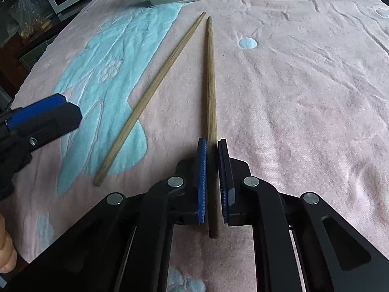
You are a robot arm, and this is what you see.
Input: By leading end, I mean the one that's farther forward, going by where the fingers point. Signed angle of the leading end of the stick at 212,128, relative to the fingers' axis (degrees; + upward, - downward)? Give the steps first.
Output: Ends: upper 209,16; lower 213,238
Axis, lower to upper (right, down, forward): x=0.03, y=-0.91, z=0.42
Fingers: x=0.07, y=-0.49, z=0.87
Result: 36
